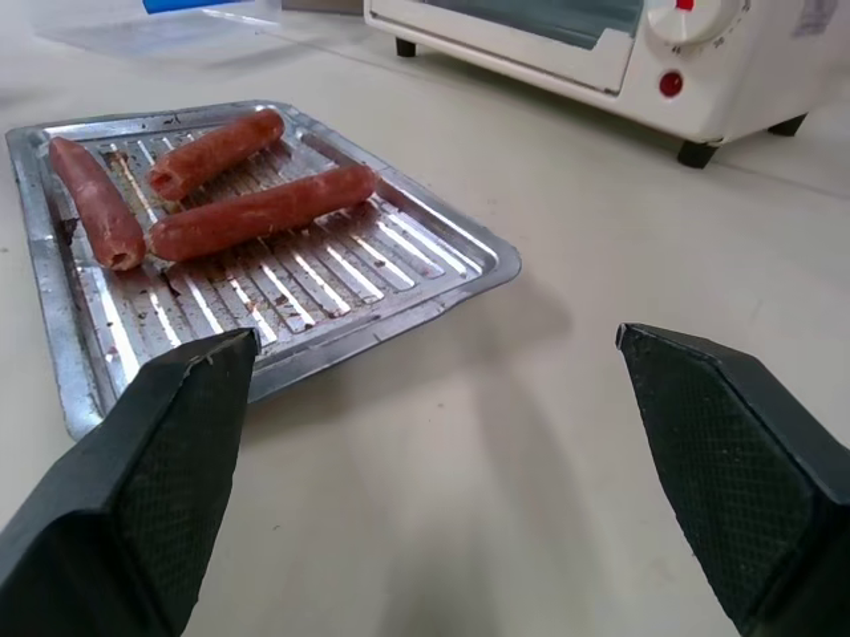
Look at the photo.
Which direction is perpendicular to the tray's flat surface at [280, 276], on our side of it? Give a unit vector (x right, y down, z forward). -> [0.07, -0.77, -0.63]
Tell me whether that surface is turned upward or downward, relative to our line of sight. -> Upward
